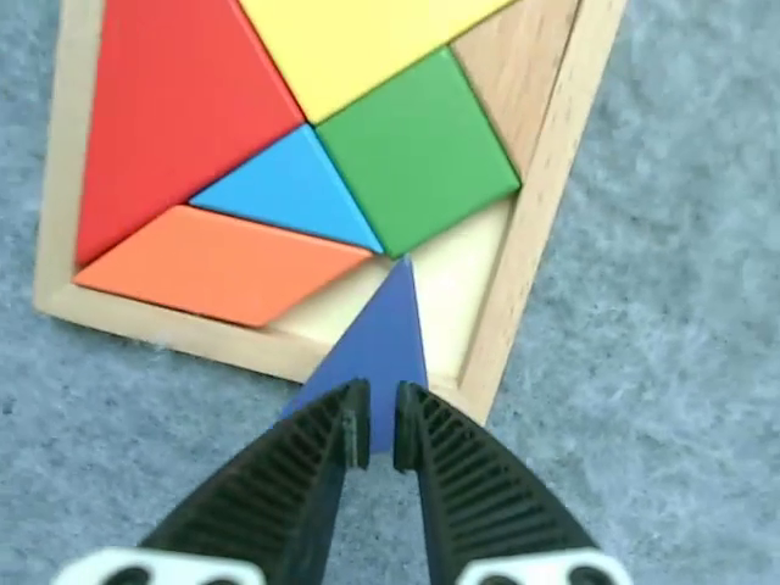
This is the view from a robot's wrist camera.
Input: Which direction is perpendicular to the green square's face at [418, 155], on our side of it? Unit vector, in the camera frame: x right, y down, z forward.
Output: (-0.05, 0.21, -0.98)
